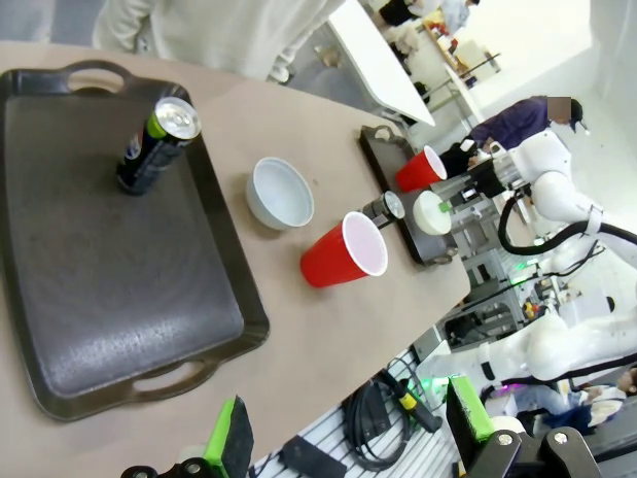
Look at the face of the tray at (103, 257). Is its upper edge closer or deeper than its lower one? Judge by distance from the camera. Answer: deeper
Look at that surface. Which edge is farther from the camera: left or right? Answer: right
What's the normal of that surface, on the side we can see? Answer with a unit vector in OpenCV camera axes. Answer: (0.70, -0.39, -0.59)
